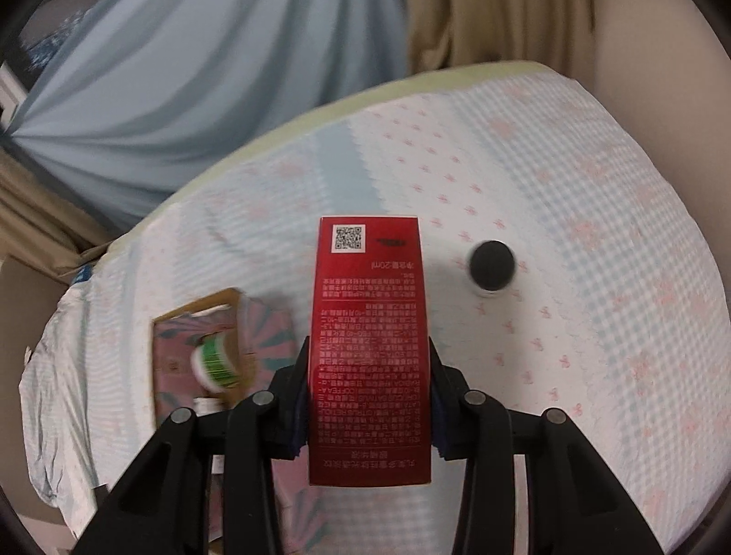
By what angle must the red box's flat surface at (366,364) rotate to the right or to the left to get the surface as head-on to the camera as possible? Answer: 0°
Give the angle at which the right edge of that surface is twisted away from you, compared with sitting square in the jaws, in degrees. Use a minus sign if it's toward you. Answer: 0
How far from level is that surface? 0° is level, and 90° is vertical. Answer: 15°
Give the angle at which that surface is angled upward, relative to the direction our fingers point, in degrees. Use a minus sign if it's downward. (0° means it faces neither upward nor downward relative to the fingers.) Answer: 35
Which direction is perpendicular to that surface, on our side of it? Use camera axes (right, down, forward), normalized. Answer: x=0.01, y=-0.32, z=-0.95
